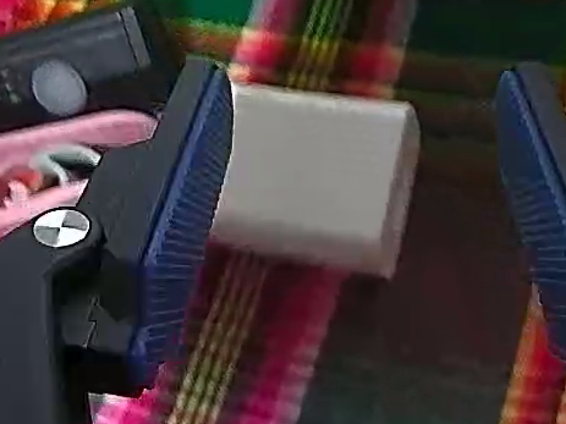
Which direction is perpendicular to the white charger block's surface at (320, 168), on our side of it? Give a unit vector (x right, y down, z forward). [-0.31, -0.25, -0.92]
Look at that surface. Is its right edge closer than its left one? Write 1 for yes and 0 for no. 1
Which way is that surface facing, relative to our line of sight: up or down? up
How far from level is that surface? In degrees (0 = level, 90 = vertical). 3°
